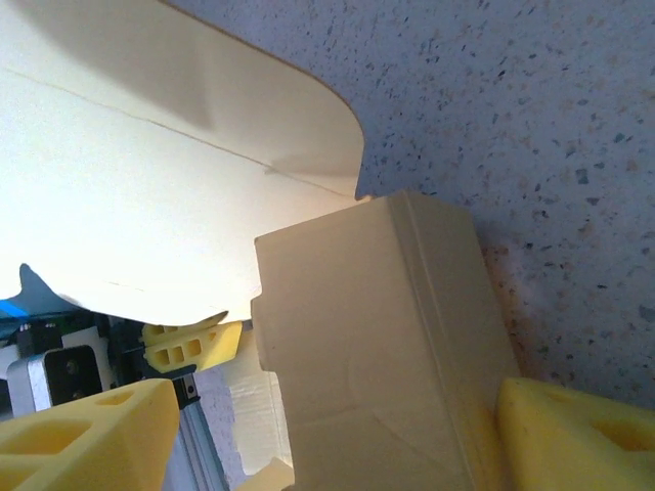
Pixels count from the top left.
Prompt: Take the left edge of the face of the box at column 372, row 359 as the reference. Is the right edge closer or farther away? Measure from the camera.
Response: closer

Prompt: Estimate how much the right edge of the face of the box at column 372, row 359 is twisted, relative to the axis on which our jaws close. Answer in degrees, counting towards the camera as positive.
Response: 23

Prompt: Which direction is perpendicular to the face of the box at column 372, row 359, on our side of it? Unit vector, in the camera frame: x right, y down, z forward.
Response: x=-0.41, y=-0.15, z=-0.90

